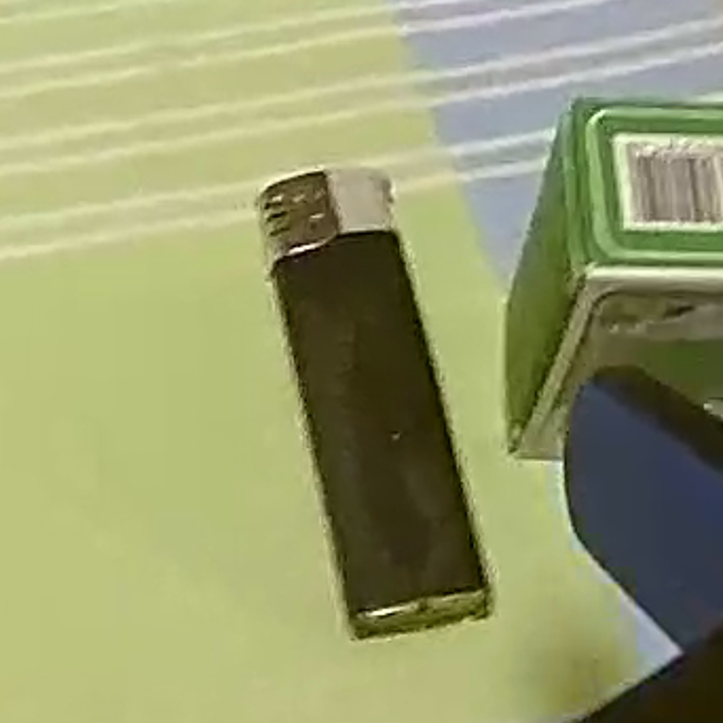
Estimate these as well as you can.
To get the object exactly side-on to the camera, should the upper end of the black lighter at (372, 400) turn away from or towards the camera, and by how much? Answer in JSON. {"turn": "towards", "degrees": 24}
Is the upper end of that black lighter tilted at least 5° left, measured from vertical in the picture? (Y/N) Y
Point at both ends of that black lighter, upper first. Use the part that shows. (312, 171) and (428, 629)
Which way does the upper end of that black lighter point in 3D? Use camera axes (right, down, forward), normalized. x=-0.23, y=-0.88, z=0.41
